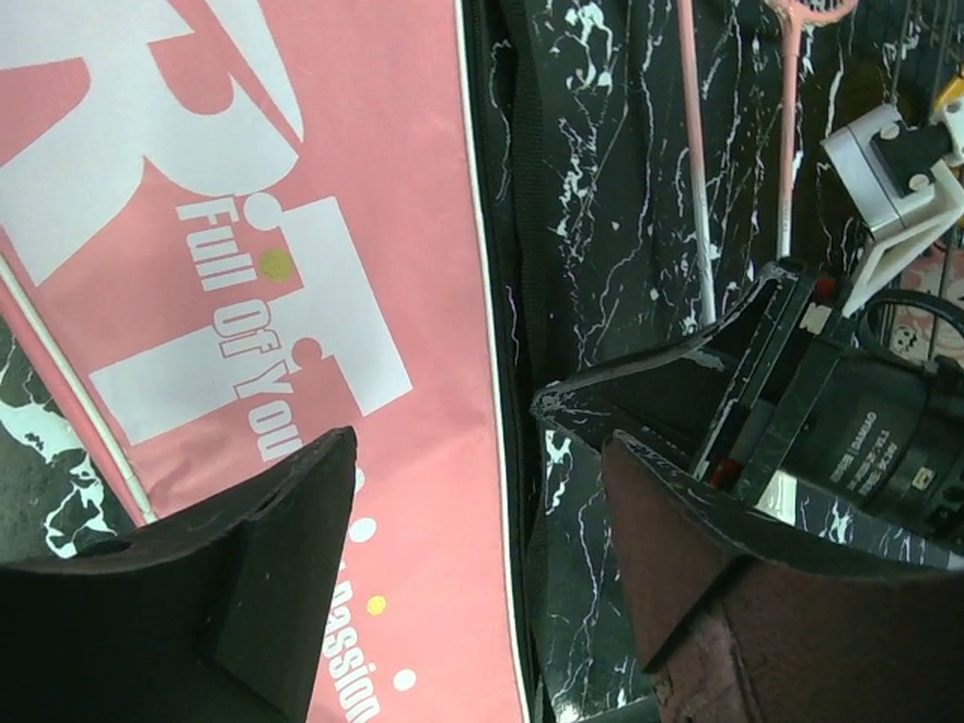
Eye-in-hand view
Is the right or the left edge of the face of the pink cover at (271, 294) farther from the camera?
the right edge

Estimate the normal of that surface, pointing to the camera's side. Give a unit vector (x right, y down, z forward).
[0.52, 0.09, -0.85]

